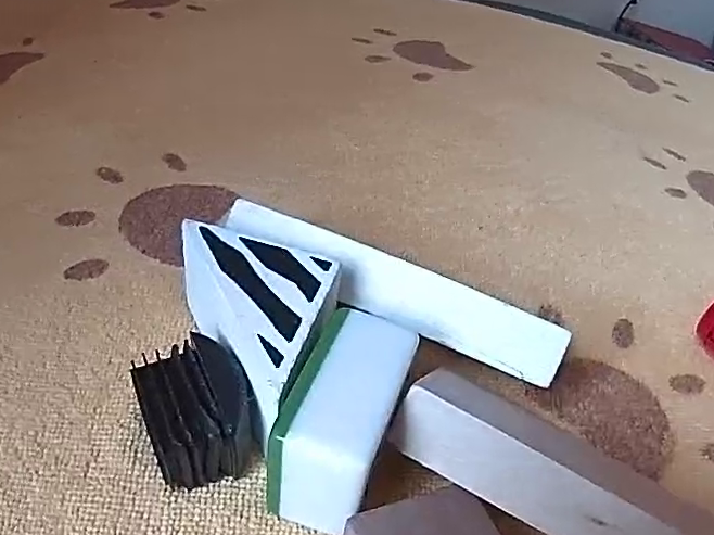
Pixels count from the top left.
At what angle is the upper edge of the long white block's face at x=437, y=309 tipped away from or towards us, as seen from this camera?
0°.

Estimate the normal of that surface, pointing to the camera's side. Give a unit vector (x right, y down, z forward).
[-0.23, -0.06, -0.97]

